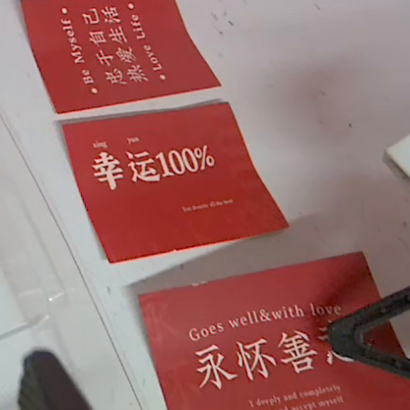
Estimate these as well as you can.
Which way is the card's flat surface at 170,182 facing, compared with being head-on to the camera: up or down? Up.
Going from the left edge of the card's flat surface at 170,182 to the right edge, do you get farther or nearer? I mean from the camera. Farther.
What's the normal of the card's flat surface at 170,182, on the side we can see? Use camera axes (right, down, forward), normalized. (0.52, -0.37, -0.77)
